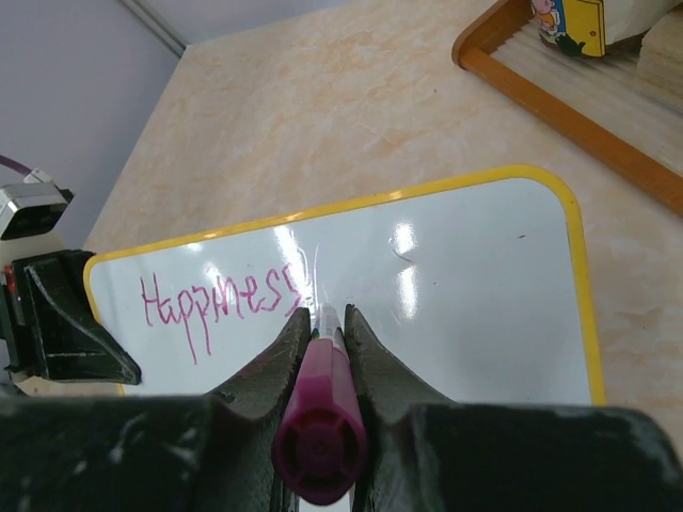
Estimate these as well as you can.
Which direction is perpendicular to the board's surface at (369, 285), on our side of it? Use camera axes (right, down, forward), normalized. x=-0.45, y=0.19, z=-0.87
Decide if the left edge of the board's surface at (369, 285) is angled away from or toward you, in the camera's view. away from me
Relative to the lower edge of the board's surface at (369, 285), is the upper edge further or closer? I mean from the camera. closer
